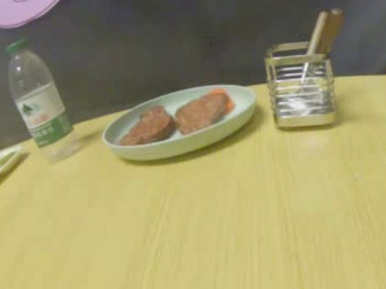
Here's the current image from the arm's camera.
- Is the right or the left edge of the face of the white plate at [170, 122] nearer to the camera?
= Right
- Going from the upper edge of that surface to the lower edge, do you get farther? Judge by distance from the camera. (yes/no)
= No
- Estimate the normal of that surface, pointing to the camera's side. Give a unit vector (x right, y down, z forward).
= [-0.28, -0.85, -0.45]
